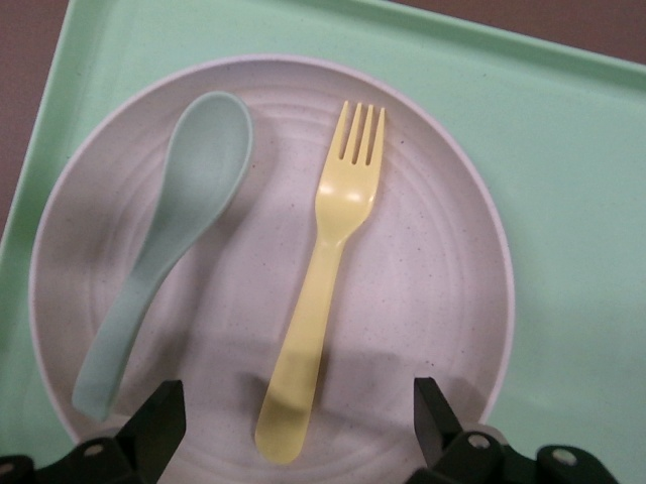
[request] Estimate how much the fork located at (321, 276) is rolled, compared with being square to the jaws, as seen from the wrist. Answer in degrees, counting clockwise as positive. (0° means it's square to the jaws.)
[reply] 16
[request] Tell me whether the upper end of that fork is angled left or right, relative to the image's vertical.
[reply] Right
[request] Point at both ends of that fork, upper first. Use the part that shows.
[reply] (368, 104) and (271, 461)
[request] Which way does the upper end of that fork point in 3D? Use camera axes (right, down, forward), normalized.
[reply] [0.26, -0.96, -0.04]
